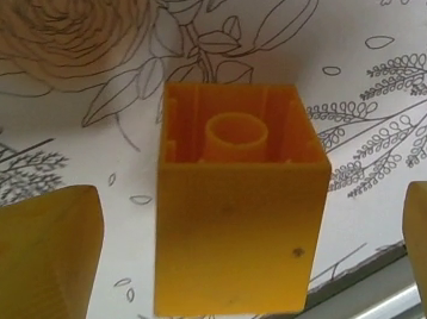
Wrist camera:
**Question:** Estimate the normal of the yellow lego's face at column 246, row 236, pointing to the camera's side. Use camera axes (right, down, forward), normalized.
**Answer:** x=0.05, y=0.59, z=-0.80

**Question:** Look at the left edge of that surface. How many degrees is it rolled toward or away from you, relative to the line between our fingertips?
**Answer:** 6 degrees toward.

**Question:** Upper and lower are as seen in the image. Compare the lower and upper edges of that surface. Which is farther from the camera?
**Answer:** Lower.

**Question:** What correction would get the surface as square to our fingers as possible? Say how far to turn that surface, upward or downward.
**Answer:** Turn it 4 degrees down.

